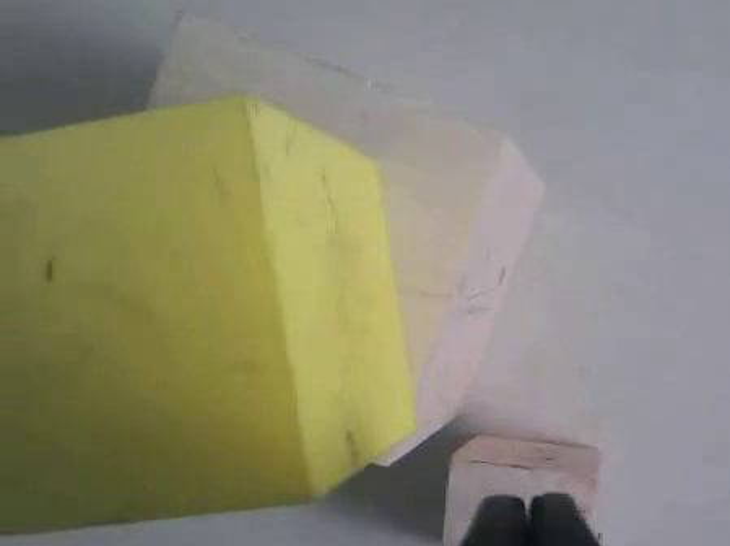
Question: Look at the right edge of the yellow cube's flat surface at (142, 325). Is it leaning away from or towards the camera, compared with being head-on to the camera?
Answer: Towards the camera.

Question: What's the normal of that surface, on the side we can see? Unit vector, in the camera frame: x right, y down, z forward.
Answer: (-0.30, -0.02, -0.95)

